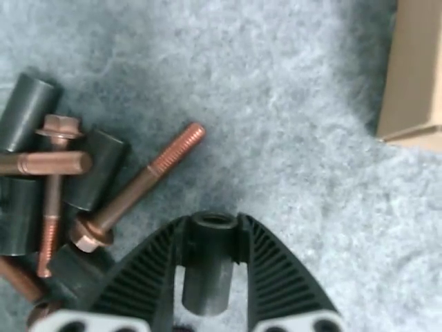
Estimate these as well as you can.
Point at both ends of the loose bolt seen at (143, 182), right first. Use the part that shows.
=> (201, 125) and (77, 248)
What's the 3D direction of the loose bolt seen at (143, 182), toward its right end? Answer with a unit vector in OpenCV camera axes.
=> (0.70, -0.71, 0.02)
